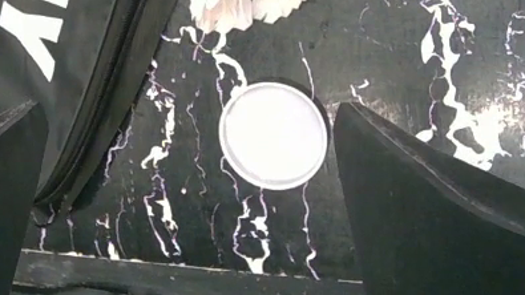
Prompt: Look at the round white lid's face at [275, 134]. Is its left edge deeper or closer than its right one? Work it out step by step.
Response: Normal (right, down, forward): (-0.26, 0.29, -0.92)
Result: deeper

